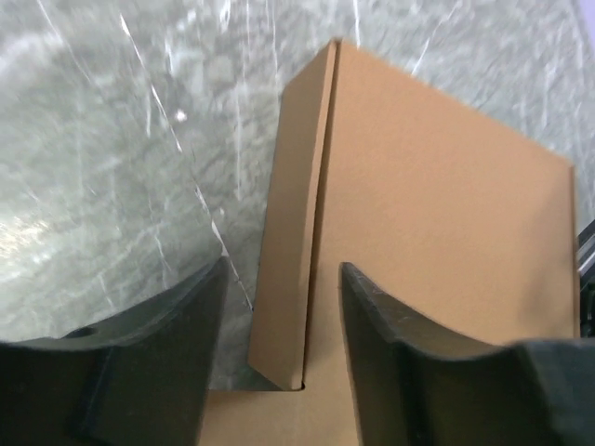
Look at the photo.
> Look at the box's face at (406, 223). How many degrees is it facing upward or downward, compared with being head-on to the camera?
8° up.
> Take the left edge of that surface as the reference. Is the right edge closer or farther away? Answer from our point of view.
Farther away.
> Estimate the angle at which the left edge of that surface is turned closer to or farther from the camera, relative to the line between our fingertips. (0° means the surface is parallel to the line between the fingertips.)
28° closer.
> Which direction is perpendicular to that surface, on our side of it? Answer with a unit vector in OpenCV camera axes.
(0.47, -0.11, -0.87)
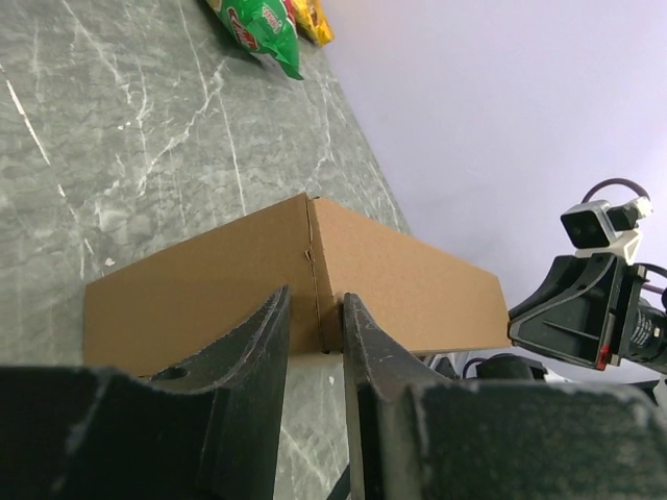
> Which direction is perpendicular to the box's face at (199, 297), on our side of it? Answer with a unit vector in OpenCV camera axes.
(-0.57, -0.25, -0.79)
